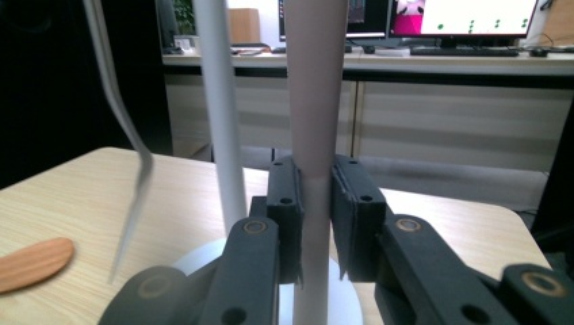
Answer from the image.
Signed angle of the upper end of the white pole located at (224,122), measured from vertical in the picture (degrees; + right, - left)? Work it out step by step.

Ends: upper (211,0); lower (236,232)
Result: -6

